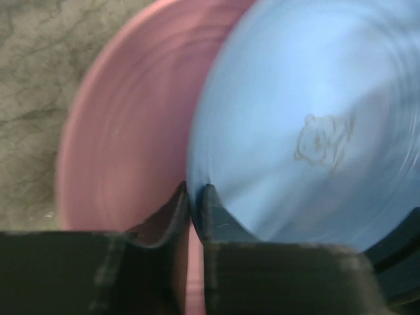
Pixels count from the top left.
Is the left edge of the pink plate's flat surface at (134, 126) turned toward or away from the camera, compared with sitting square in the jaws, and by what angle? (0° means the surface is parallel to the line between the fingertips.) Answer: toward the camera by 27°
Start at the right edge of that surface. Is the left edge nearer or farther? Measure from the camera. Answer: nearer
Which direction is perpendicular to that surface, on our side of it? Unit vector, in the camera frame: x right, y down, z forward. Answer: x=0.45, y=0.14, z=-0.88
